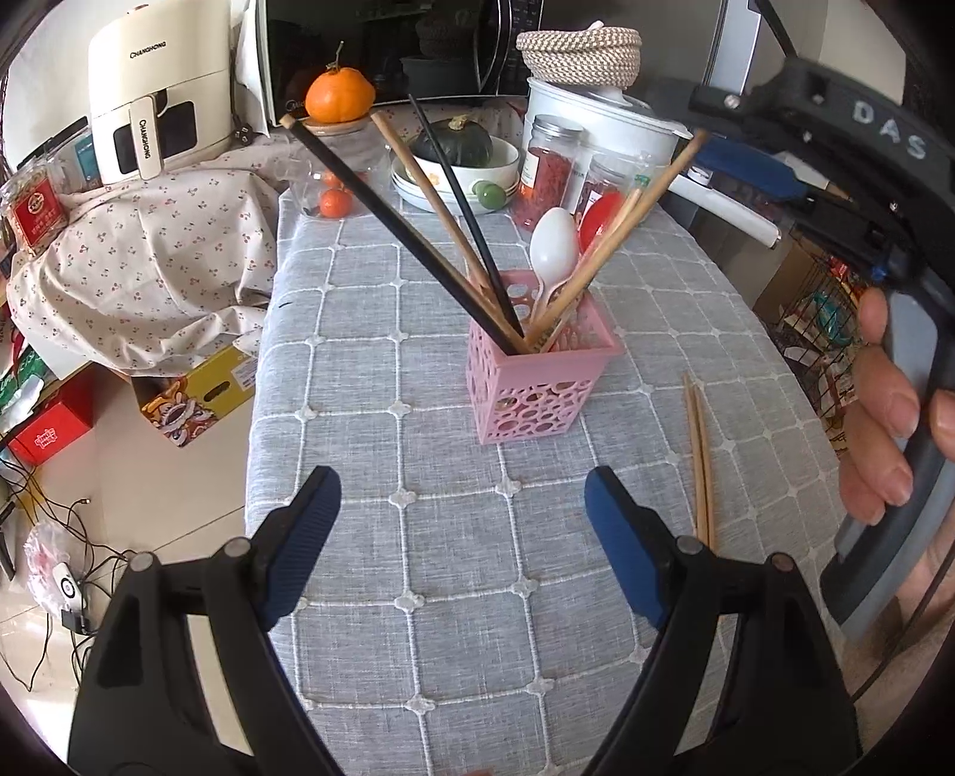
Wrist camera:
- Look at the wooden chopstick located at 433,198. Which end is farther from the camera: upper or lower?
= lower
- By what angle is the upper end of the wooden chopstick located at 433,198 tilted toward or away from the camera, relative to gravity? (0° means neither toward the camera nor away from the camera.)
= away by 11 degrees
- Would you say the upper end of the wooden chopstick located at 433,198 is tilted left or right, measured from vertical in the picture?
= left
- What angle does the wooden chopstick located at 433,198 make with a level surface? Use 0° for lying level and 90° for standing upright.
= 55 degrees
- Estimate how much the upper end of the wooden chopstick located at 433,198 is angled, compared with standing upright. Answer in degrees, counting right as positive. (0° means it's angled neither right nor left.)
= -34
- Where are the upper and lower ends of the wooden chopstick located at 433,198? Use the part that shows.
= 374,112 and 489,287
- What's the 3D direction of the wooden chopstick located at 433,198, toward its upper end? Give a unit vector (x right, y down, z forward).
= x=-0.46, y=-0.60, z=-0.66
